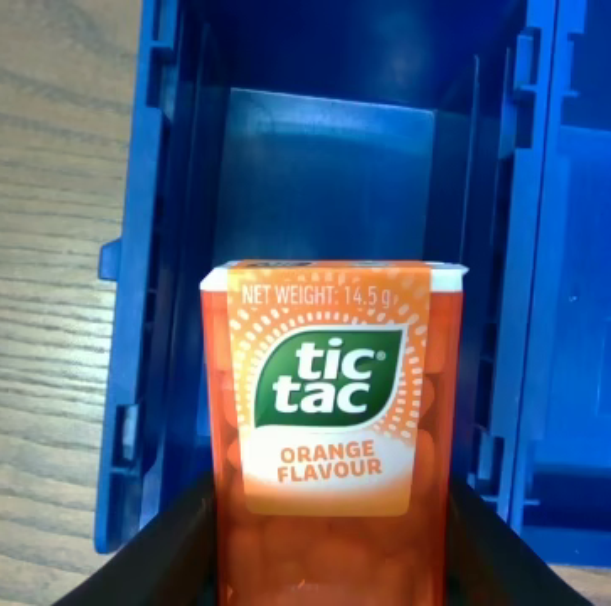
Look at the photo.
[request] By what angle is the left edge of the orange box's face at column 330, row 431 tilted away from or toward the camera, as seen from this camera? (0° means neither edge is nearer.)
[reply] Toward by 2 degrees
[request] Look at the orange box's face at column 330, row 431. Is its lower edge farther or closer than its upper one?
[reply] Farther
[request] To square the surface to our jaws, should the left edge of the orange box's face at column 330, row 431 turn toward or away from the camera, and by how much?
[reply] Turn it away from the camera by 5 degrees
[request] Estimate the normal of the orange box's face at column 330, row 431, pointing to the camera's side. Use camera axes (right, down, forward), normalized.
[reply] x=-0.01, y=0.11, z=-0.99
